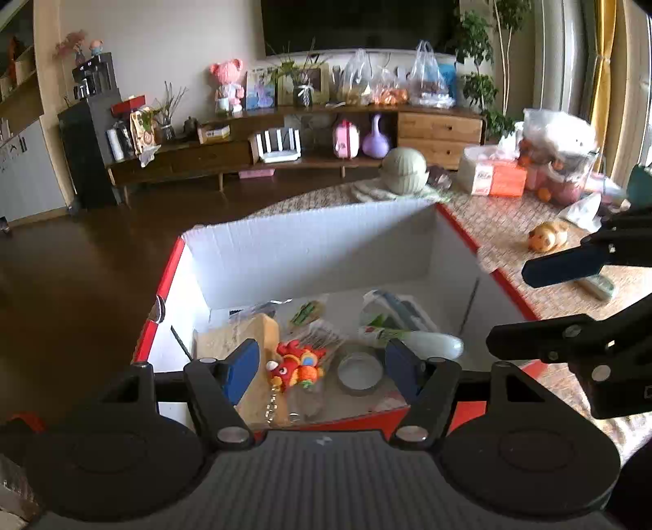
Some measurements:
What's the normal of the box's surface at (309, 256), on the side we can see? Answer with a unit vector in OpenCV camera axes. [0.14, 0.54, -0.83]
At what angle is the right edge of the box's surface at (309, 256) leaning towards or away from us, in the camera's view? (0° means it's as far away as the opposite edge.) 6° away
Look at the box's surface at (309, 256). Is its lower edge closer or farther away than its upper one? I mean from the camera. farther away
